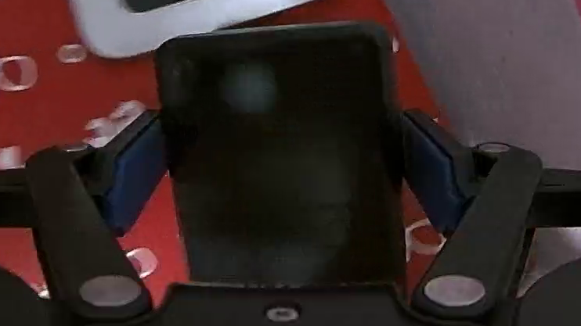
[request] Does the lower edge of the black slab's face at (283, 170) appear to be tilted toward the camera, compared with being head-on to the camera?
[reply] No.
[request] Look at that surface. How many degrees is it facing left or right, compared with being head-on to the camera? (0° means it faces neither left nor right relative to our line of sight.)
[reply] Left by 3 degrees.
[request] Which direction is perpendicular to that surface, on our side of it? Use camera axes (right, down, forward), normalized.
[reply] x=-0.04, y=0.19, z=-0.98
